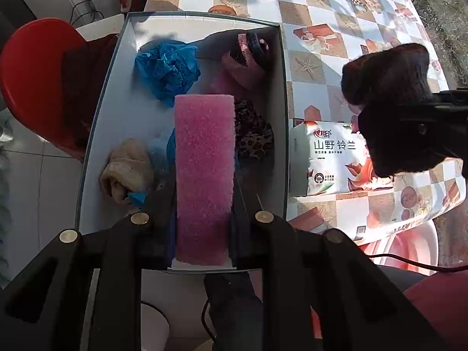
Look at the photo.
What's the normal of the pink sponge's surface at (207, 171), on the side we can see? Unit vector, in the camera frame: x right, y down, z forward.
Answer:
x=0.20, y=0.27, z=-0.94
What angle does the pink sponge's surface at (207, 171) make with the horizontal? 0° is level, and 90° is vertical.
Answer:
20 deg.
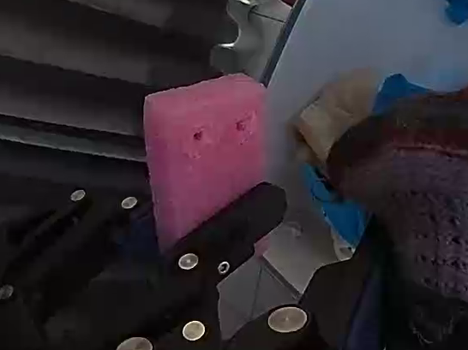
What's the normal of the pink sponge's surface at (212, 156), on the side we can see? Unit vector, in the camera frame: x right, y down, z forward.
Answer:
x=0.56, y=0.32, z=-0.76
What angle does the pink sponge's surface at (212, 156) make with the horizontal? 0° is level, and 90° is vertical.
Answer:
88 deg.
